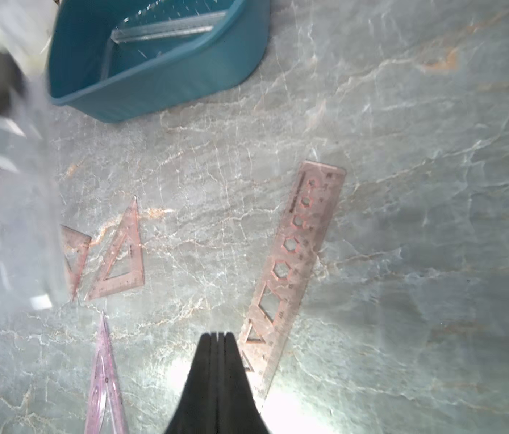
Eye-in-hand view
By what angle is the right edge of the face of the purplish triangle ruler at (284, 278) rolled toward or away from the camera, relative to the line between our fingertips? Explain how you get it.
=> Normal (right, down, forward): (-0.31, -0.17, -0.94)
Line between the fingertips: (0.99, 0.01, 0.16)
Result: 27 degrees toward
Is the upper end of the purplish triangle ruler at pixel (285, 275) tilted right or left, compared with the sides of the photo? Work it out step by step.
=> Ends: upper (325, 164); lower (241, 396)
Result: right
